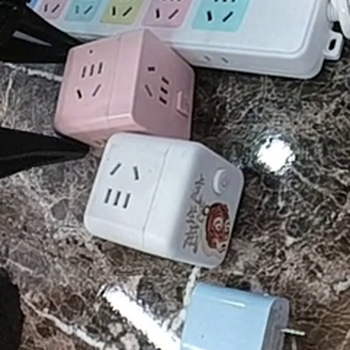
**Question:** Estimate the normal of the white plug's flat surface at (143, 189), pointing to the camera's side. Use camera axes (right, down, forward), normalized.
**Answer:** (-0.53, -0.30, -0.80)

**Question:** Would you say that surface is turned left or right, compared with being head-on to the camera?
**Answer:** left

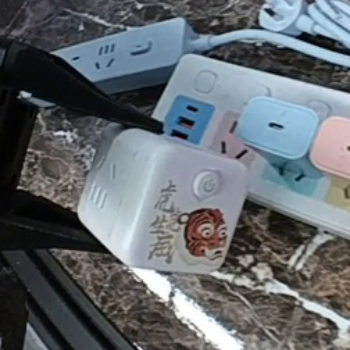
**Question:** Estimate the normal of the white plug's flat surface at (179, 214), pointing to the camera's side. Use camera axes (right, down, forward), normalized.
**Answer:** (0.52, 0.26, -0.81)

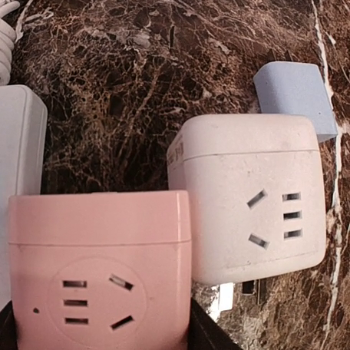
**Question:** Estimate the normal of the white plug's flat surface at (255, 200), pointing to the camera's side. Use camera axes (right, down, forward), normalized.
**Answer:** (0.17, -0.12, -0.98)

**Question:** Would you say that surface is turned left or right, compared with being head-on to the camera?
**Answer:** right

